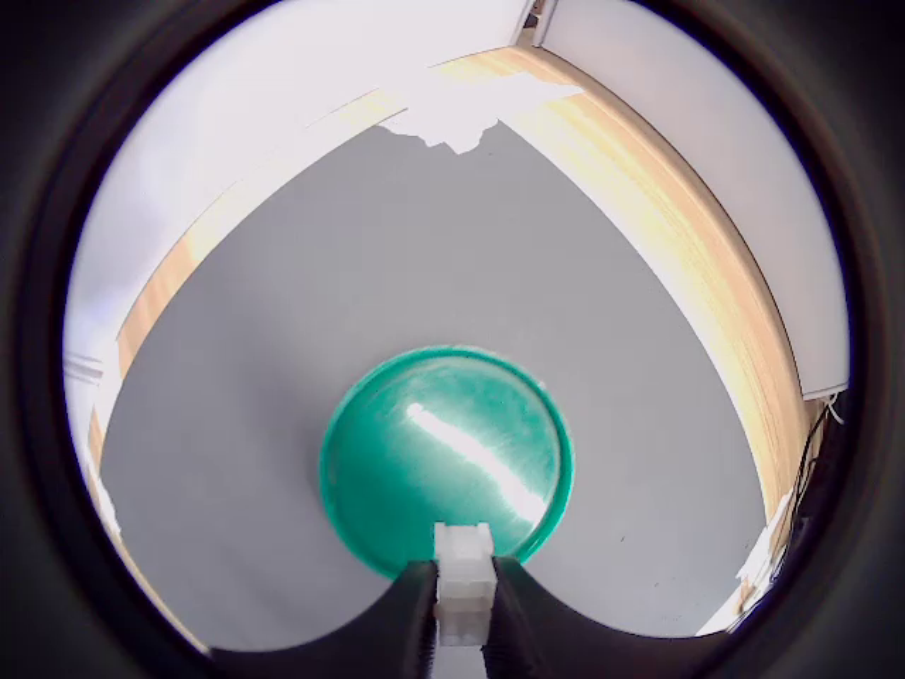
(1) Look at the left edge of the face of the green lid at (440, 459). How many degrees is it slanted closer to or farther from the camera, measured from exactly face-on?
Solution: 3° closer
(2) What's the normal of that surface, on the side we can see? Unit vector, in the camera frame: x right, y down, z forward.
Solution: [0.08, -0.17, -0.98]
